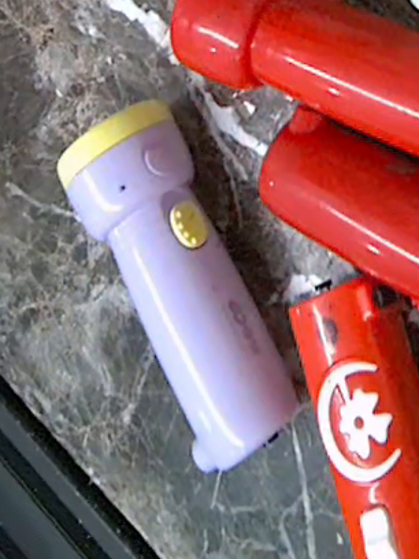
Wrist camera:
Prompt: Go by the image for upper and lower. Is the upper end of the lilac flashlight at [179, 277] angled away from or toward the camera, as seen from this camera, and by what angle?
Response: Away by 1°

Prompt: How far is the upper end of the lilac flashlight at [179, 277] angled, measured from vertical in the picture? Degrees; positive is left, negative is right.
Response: 26

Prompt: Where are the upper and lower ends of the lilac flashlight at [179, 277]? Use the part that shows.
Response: [105, 121] and [261, 446]

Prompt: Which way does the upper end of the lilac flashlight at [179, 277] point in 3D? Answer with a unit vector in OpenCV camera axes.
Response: [-0.51, -0.86, 0.01]

